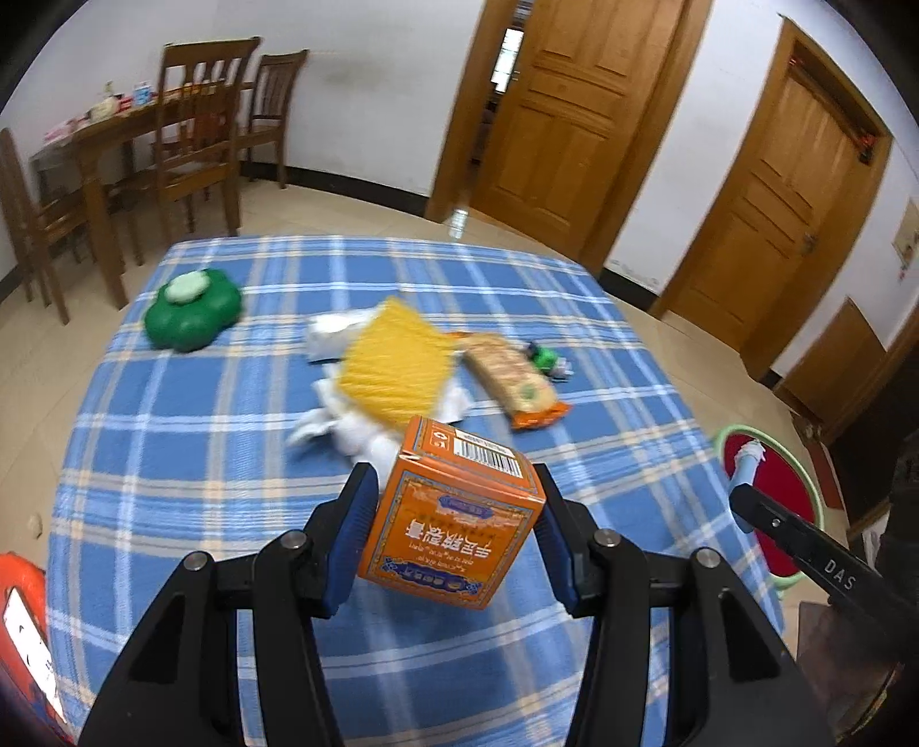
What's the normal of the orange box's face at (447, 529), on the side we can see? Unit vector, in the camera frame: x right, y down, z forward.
[0.05, 0.14, -0.99]
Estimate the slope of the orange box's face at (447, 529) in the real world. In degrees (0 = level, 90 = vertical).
52°.
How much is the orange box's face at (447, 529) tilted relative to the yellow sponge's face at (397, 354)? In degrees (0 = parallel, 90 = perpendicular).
59°.
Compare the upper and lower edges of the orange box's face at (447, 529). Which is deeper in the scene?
The lower edge.
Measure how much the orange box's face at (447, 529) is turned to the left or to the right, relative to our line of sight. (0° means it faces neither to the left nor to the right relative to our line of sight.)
1° to the right.
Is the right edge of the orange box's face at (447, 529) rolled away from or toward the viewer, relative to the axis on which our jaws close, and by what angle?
1° away from the viewer.
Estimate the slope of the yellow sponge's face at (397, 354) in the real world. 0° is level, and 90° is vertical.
19°.
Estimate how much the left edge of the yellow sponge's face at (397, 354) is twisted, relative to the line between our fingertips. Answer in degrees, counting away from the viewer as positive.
-31
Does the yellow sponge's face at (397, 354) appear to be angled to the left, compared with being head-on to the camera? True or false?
False.
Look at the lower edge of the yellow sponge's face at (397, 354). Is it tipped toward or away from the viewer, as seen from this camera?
Toward the viewer.
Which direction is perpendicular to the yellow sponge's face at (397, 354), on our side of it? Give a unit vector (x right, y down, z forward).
[0.54, -0.61, -0.58]
